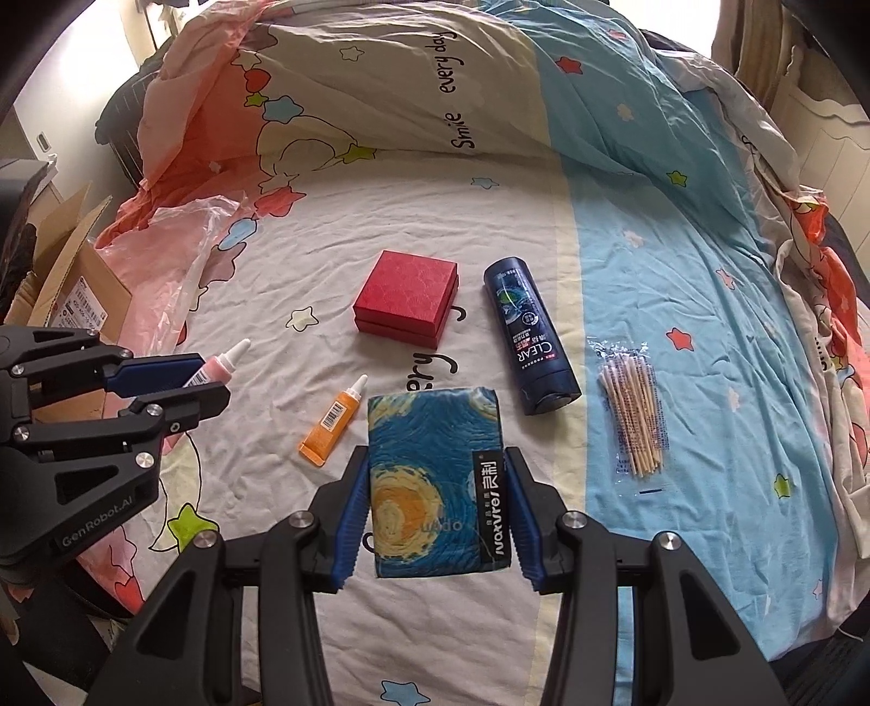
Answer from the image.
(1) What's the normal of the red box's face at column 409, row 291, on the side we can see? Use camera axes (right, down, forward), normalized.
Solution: (-0.03, -0.47, -0.88)
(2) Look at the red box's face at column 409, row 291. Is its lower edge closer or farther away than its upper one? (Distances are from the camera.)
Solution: Closer.
